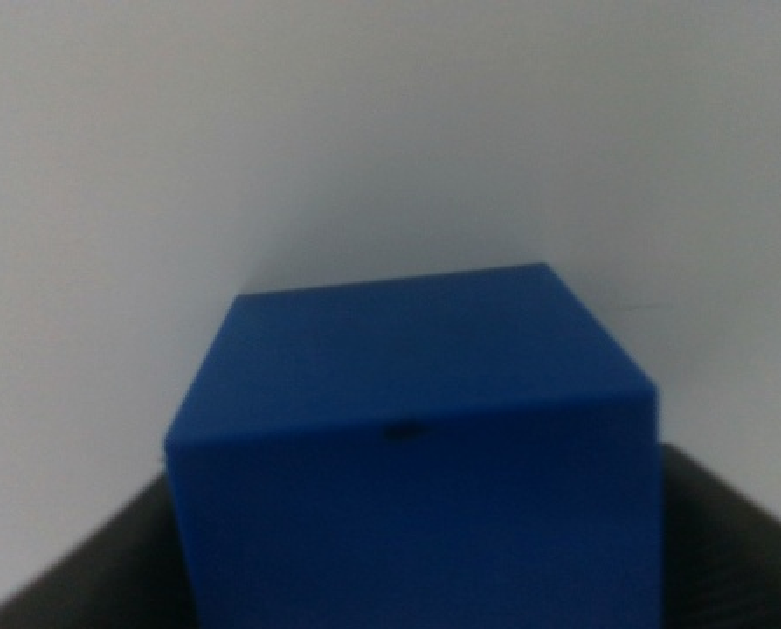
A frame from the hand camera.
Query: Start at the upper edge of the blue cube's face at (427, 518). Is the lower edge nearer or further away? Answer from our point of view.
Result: Further away.
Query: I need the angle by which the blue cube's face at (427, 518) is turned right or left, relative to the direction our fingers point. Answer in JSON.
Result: {"direction": "right", "degrees": 5}
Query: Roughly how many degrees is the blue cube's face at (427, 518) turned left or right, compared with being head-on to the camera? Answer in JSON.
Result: {"direction": "right", "degrees": 7}
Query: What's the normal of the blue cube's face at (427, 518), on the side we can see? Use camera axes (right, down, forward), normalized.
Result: x=0.06, y=0.21, z=-0.97
